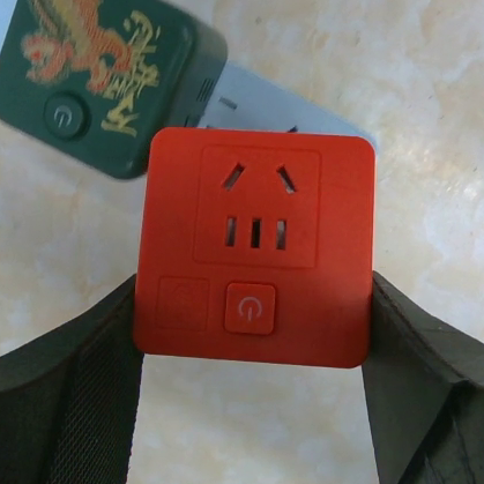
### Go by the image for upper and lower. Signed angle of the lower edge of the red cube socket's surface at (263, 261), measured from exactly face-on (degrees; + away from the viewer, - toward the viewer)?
-5

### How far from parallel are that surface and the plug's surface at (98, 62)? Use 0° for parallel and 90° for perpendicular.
24 degrees

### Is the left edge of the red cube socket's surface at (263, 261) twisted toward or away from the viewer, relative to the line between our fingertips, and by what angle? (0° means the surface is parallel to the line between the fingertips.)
Away by 1 degree

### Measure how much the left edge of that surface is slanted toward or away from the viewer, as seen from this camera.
Away by 1 degree

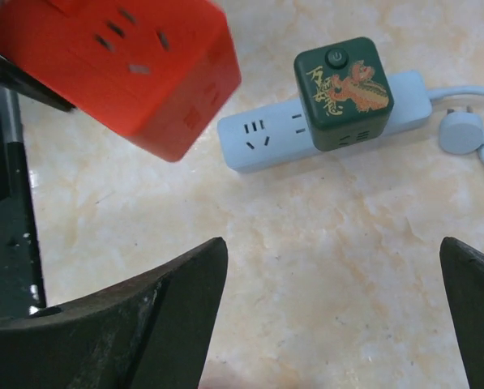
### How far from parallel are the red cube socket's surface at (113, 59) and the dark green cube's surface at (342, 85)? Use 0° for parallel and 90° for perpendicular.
11 degrees

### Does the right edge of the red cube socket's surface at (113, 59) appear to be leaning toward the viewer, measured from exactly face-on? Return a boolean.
True

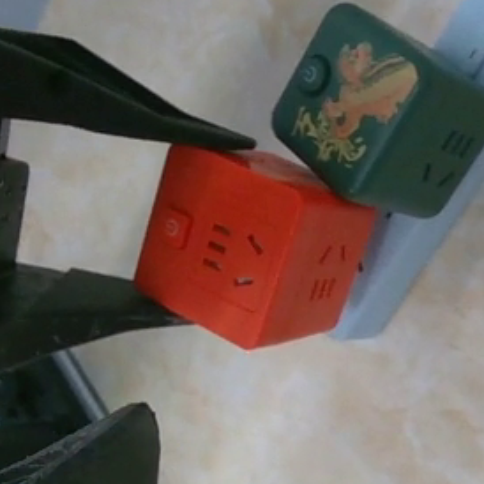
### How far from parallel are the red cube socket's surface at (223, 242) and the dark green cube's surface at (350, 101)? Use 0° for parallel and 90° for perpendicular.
15 degrees

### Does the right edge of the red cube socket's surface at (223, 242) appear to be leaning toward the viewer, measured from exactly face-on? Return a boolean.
True

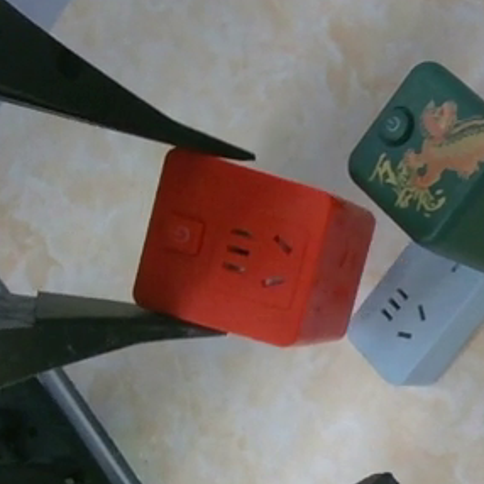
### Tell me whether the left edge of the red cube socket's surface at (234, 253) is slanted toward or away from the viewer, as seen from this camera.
Away

